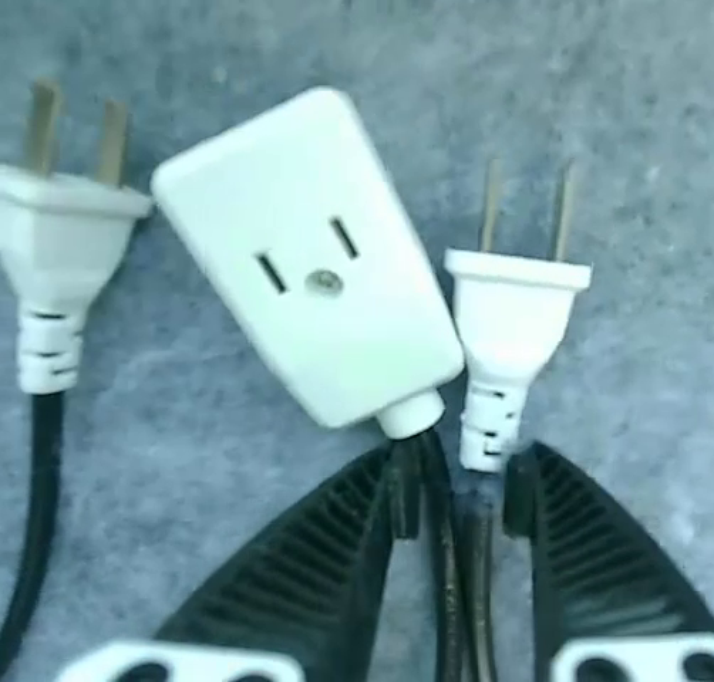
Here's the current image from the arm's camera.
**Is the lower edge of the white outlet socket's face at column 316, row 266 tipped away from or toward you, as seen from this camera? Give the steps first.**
Normal (right, down, forward): [-0.14, 0.29, -0.94]
Result: Away.

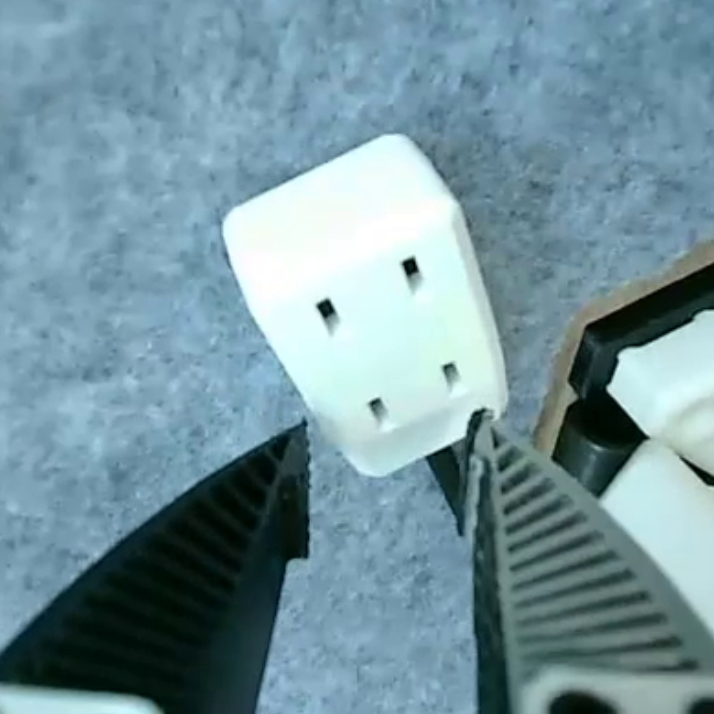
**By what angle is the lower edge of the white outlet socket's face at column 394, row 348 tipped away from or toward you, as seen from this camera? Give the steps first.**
Normal (right, down, forward): [0.26, 0.60, -0.76]
Result: 38 degrees away.

